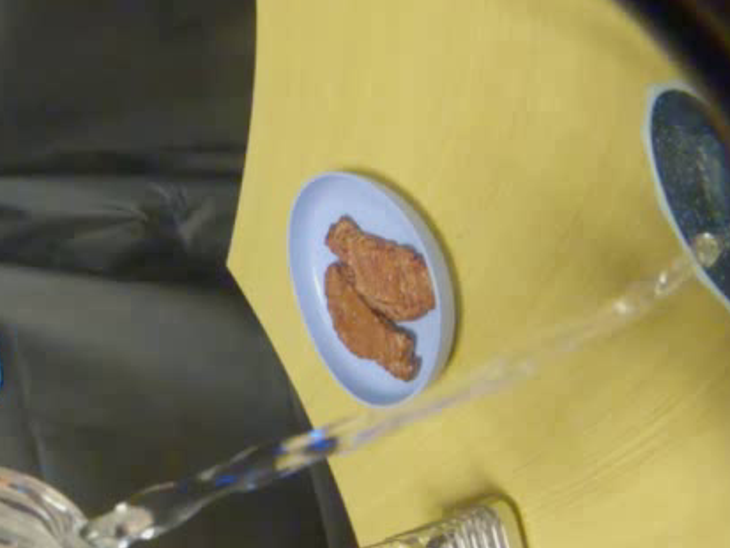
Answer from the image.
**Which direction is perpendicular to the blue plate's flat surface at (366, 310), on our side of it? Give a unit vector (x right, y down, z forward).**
(-0.83, 0.17, -0.53)

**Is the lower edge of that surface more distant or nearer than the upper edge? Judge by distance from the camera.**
more distant

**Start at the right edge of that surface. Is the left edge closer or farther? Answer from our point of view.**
farther

